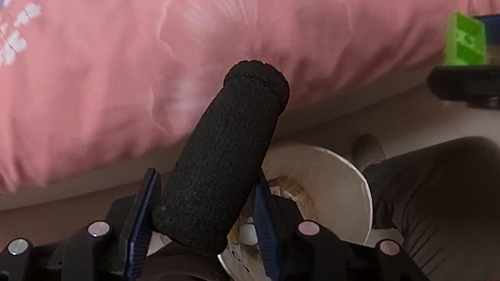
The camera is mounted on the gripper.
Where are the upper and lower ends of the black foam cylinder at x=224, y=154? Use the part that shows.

x=264, y=62 and x=181, y=244

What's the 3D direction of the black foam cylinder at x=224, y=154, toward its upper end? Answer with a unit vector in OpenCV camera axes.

x=0.33, y=-0.82, z=0.47

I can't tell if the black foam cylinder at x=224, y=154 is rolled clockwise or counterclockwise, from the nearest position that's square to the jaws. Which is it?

CW

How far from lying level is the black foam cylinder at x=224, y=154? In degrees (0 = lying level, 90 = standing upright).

13°

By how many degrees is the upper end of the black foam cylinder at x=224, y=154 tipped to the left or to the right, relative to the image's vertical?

right by 25°

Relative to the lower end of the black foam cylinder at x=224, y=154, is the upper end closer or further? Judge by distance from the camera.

further

